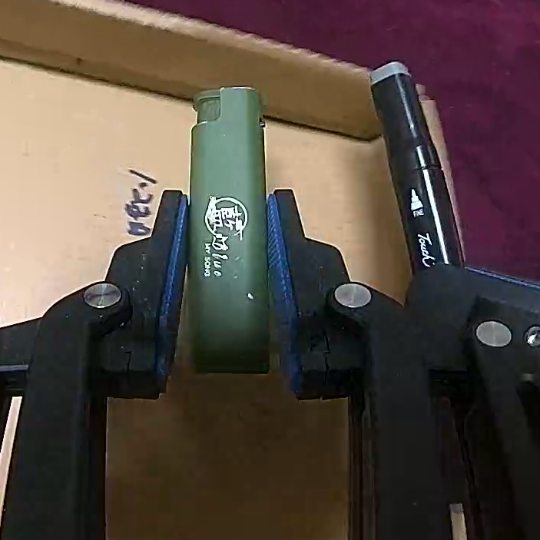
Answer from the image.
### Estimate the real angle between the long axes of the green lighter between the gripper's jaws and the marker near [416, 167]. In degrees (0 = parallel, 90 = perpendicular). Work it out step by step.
Ends: upper [226, 87]; lower [229, 374]
Axis, lower to upper (right, down, forward): [-0.04, -0.99, 0.15]
Other ends: upper [386, 63]; lower [440, 271]
Other axis, lower to upper: [-0.15, -0.99, 0.07]
Result: 7 degrees.

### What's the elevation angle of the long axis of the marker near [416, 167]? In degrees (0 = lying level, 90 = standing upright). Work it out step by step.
Ends: lower [440, 271]; upper [386, 63]
Axis, upper to lower (right, down, forward): [0.15, 0.99, -0.07]
Up: [0.39, -0.18, -0.90]
Result: 3 degrees.

